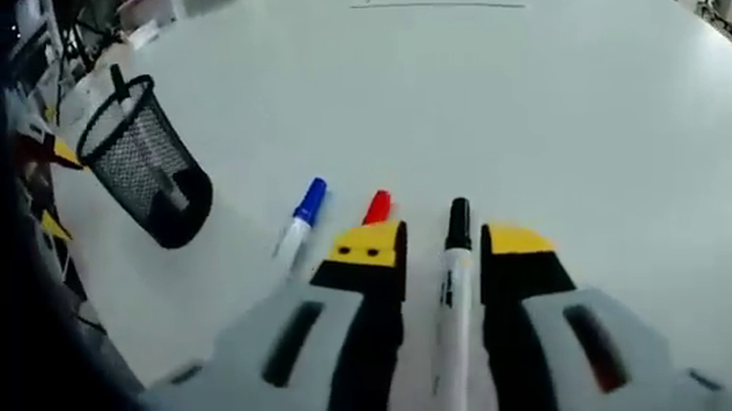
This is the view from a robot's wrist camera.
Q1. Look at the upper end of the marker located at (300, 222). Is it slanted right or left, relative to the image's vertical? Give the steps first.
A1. Ends: upper (323, 180); lower (279, 264)
Result: Right.

